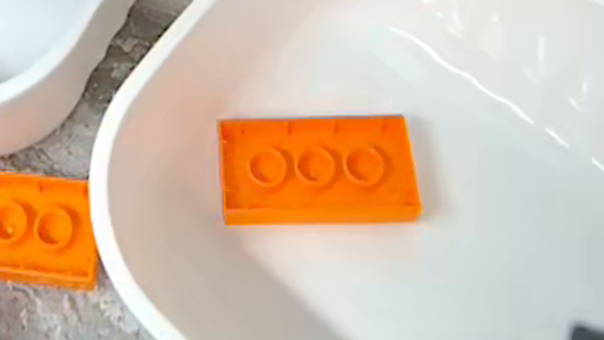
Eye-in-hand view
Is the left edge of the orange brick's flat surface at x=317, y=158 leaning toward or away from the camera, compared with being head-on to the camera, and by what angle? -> 6 degrees toward
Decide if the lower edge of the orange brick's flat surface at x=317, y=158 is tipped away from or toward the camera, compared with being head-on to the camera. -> Toward
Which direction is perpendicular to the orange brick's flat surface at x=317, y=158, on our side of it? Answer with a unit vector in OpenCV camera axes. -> x=0.08, y=-0.37, z=-0.93
